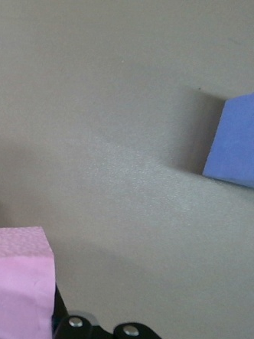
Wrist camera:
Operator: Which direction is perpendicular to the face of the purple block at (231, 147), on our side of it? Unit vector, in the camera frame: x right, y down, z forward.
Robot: (-0.92, -0.26, -0.28)
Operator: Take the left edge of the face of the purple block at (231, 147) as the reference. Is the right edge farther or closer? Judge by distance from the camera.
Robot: Closer
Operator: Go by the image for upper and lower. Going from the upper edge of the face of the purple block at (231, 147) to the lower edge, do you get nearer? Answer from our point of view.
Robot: Yes
